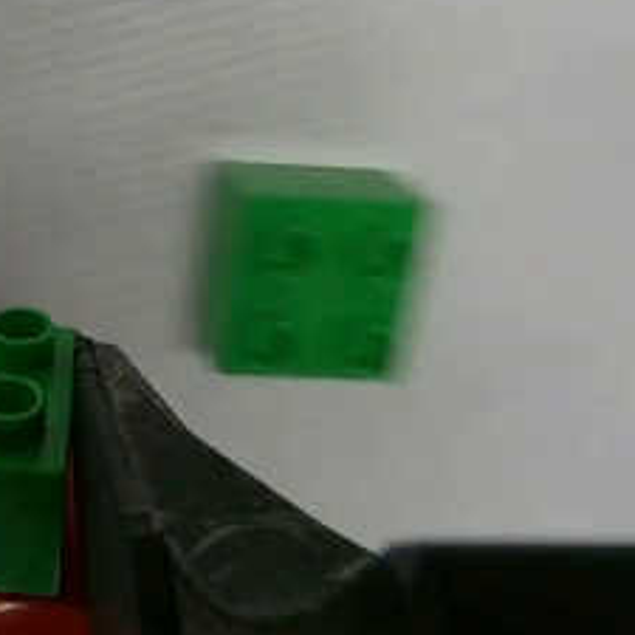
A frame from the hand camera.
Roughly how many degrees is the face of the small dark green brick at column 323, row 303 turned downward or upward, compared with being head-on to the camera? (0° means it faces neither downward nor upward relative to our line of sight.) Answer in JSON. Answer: {"direction": "down", "degrees": 23}
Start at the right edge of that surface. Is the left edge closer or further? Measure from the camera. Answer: Closer.
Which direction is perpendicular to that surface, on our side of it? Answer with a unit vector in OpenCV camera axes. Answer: (0.32, 0.38, -0.87)
